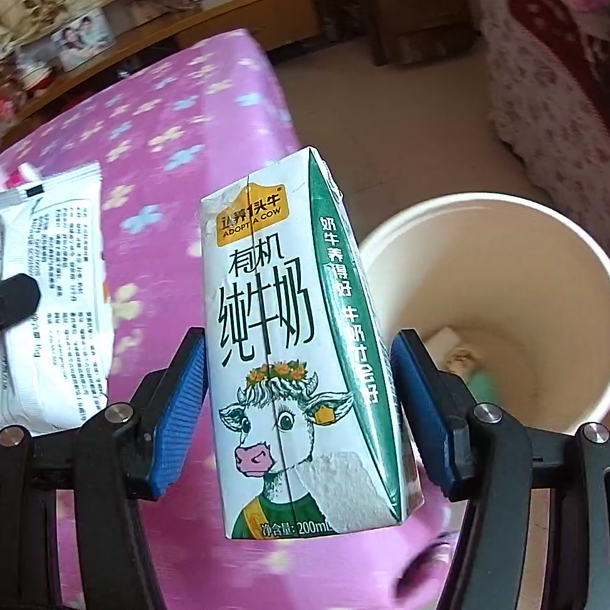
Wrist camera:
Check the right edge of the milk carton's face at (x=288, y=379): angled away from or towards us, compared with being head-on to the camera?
Towards

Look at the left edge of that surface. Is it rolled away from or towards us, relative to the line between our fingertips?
Away

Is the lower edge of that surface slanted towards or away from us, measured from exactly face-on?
Towards

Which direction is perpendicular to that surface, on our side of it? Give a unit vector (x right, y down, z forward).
(-0.39, -0.34, -0.86)

